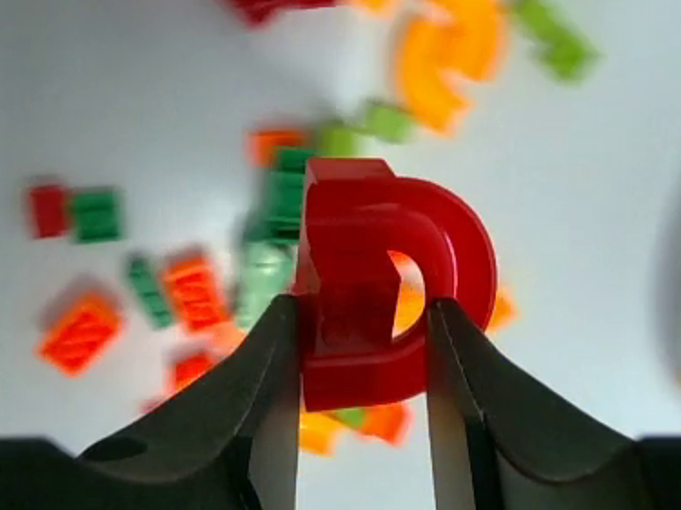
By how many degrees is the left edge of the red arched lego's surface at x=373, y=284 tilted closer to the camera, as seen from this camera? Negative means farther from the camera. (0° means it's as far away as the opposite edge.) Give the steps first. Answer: Normal (right, down, forward): (0.17, 0.17, -0.97)
Result: 13
